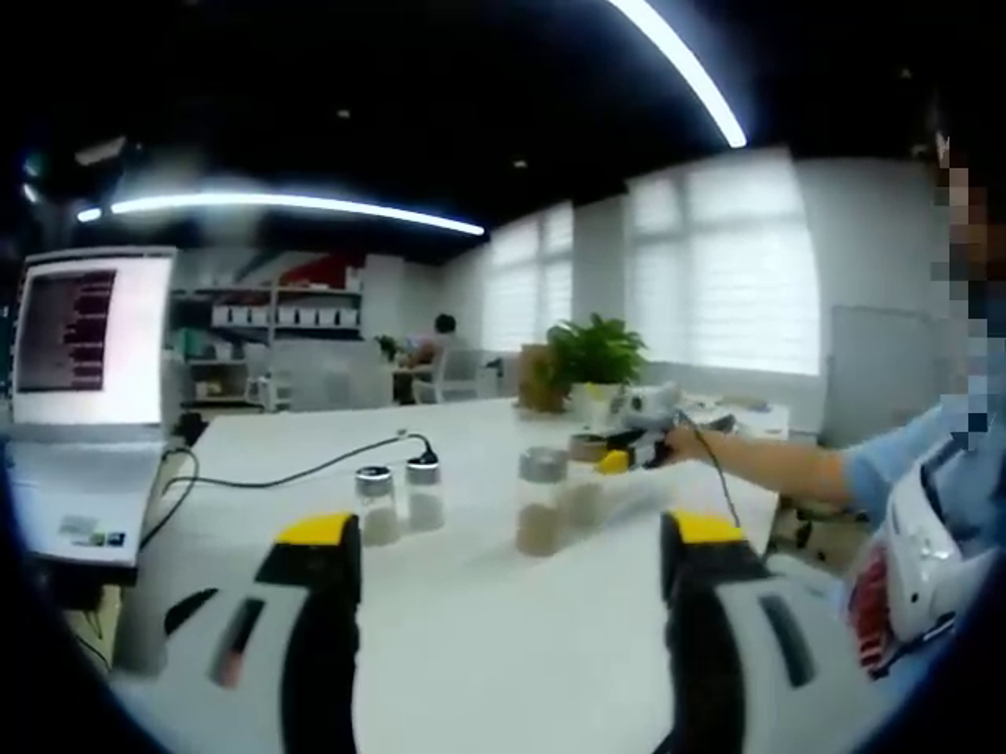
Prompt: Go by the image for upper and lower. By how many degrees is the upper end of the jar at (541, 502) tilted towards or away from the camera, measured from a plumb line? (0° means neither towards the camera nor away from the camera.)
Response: away from the camera by 1°

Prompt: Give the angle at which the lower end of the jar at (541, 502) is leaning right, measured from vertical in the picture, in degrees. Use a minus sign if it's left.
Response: -3

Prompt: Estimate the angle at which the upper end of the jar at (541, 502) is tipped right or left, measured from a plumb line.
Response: left by 1°

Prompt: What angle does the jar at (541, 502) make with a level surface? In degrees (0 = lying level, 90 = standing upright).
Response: 88°

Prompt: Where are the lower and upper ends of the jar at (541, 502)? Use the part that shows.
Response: (537, 554) and (543, 449)

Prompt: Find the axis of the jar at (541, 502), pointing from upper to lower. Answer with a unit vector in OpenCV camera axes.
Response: [-0.02, 1.00, 0.07]

